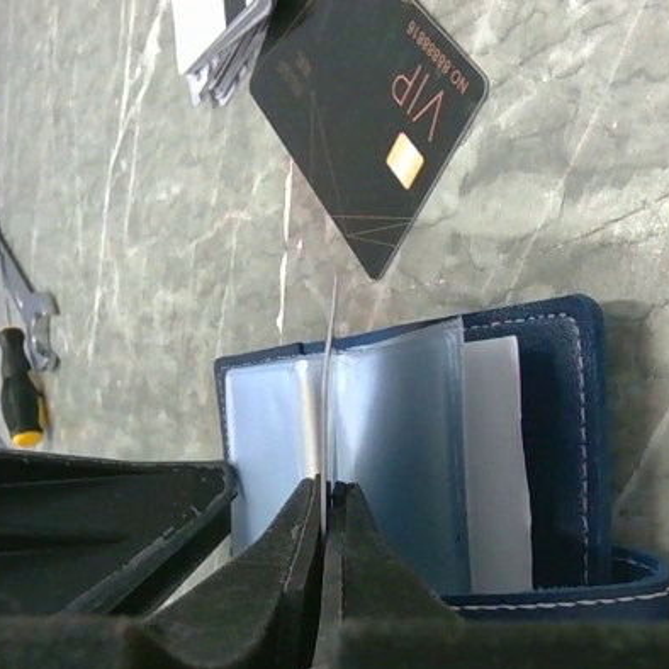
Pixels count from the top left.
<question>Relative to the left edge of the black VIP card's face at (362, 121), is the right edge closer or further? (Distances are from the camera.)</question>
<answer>Closer.</answer>
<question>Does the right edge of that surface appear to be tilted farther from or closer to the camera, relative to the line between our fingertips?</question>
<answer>Closer.</answer>
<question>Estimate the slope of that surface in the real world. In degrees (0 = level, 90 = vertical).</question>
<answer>1°.</answer>
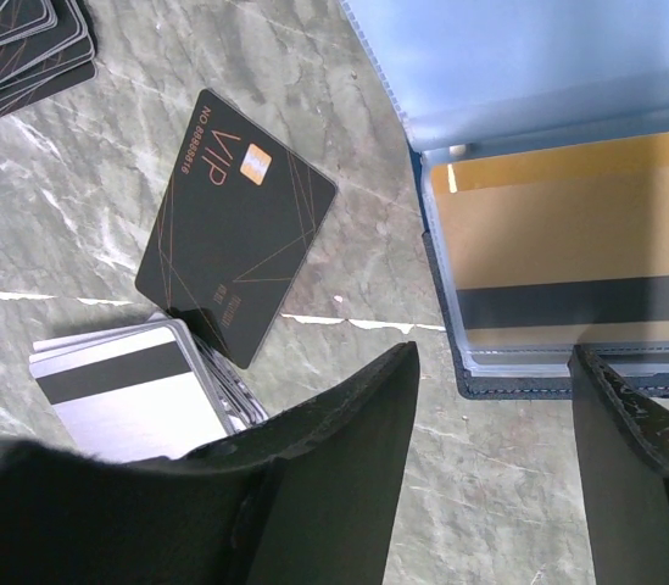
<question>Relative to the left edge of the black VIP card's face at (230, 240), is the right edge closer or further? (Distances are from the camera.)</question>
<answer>Closer.</answer>
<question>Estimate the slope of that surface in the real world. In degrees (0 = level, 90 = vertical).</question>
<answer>1°.</answer>
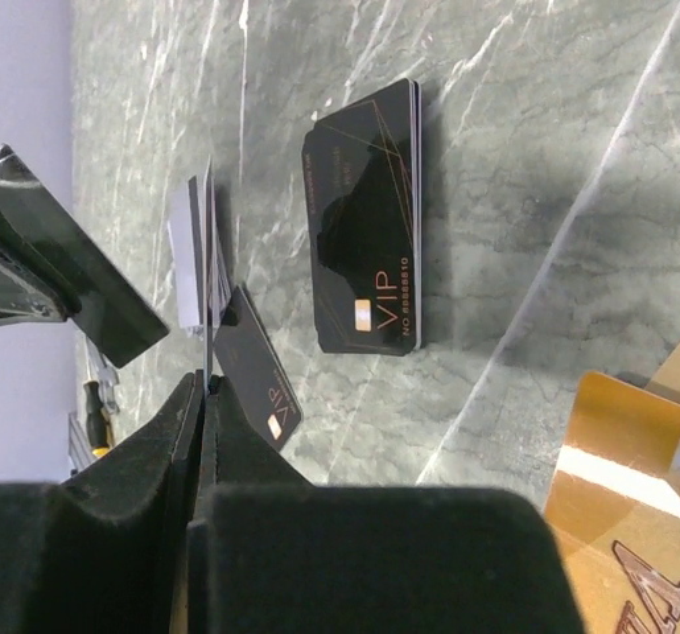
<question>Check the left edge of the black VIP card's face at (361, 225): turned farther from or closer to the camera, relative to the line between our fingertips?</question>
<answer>Farther.</answer>
